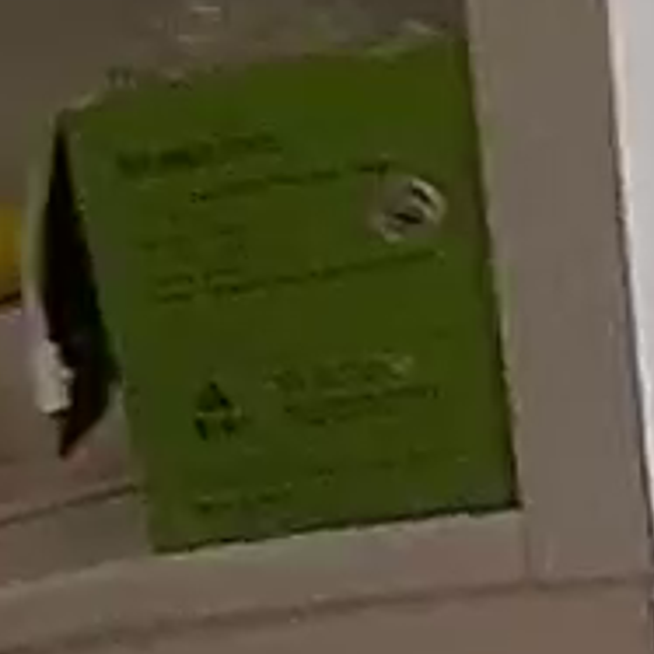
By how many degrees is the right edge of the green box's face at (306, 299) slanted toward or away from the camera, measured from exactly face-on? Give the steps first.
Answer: Normal (right, down, forward): [-0.21, 0.29, -0.93]
Result: toward by 13 degrees
